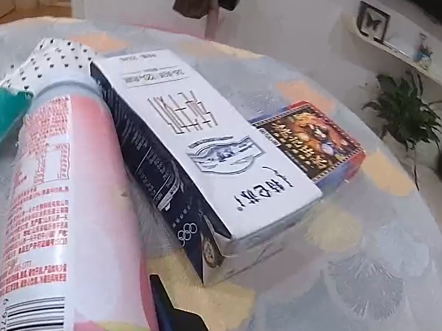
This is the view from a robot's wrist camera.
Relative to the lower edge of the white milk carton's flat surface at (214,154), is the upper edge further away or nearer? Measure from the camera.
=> further away
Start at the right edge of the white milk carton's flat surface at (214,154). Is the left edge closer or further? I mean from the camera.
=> closer
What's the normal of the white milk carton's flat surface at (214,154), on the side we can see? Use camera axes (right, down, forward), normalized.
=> [0.26, -0.69, -0.67]
